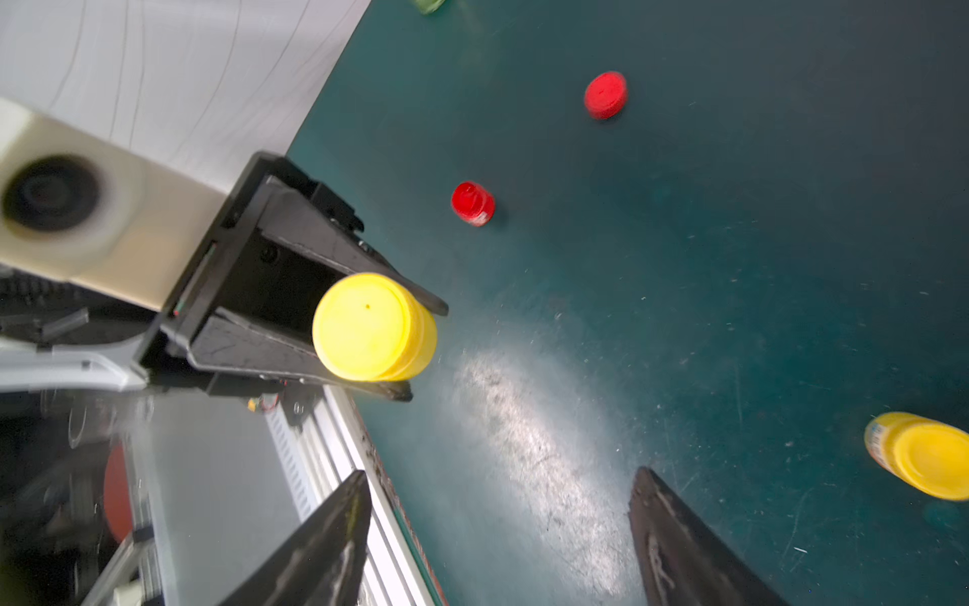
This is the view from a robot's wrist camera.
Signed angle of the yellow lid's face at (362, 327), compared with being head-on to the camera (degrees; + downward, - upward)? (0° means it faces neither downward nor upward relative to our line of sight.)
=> -10
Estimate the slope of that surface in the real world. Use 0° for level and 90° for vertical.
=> 23 deg
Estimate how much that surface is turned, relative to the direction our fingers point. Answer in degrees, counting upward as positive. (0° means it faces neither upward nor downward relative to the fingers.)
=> 40
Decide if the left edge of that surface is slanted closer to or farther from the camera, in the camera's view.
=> farther from the camera
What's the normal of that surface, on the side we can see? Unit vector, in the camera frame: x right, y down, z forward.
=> x=-0.12, y=-0.21, z=-0.97
